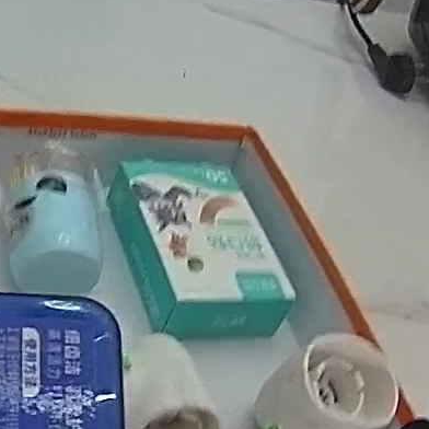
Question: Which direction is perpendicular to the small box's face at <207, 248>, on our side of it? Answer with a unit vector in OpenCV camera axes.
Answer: [0.36, -0.72, -0.60]

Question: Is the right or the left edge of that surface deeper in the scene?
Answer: the right edge

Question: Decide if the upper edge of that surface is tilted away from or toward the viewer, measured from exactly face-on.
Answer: away from the viewer

